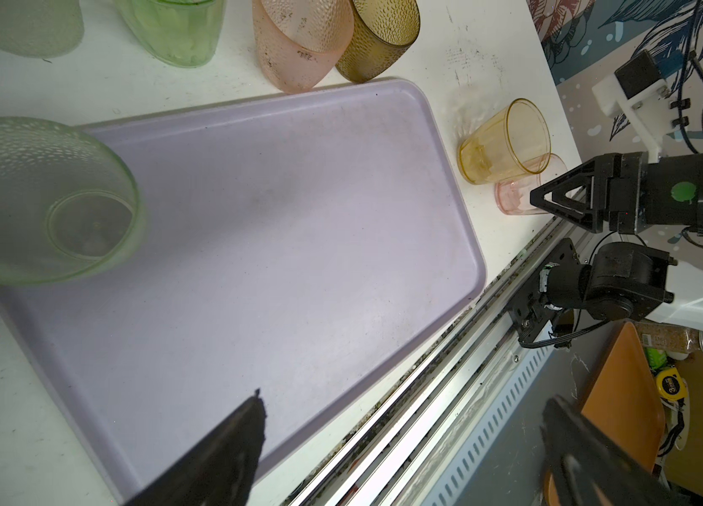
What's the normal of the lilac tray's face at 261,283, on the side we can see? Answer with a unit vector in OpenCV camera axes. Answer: x=0.37, y=-0.07, z=-0.93
